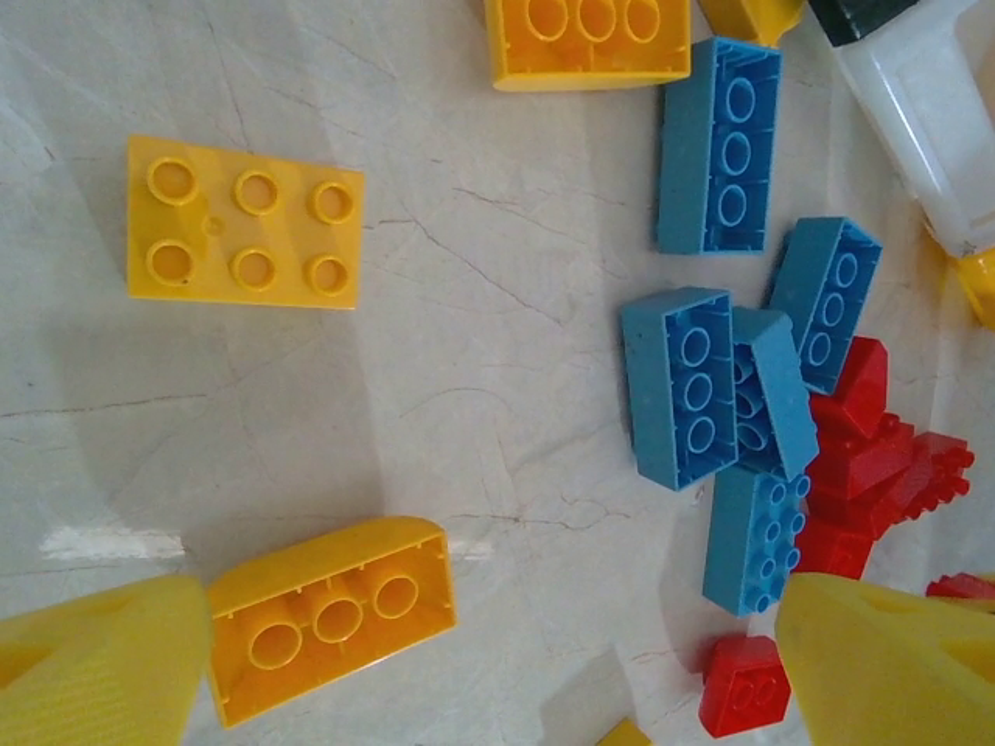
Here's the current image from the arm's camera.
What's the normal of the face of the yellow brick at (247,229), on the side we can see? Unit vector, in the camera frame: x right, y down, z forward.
[0.50, 0.17, -0.85]

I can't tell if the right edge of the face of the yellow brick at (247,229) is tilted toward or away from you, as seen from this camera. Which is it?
Away.

